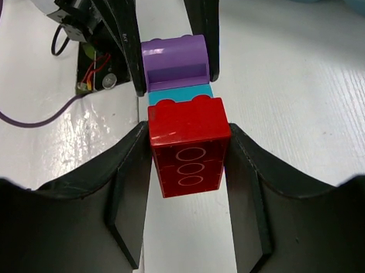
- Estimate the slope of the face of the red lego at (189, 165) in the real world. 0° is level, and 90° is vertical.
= 81 degrees.
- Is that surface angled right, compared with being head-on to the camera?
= Yes.
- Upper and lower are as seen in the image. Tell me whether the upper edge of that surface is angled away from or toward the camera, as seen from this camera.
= Toward the camera.
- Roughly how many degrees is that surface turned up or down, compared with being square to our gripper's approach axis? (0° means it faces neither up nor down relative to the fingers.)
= 4 degrees down.
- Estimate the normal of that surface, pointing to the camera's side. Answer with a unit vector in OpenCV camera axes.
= x=0.11, y=0.88, z=-0.47
